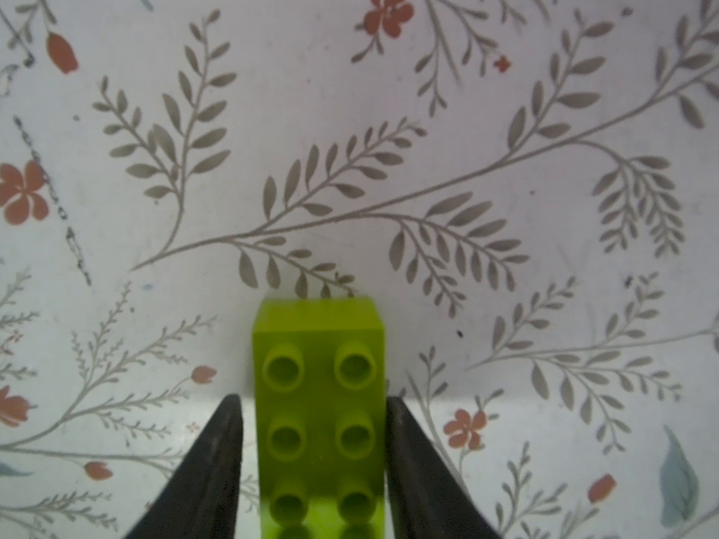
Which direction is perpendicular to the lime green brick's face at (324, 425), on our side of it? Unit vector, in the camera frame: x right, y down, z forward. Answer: [0.14, 0.22, -0.97]
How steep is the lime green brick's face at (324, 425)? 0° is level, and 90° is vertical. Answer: 3°.
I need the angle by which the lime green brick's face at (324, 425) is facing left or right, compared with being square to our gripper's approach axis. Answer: 1° right.
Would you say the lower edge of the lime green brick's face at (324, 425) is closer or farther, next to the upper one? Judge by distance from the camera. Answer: Farther.
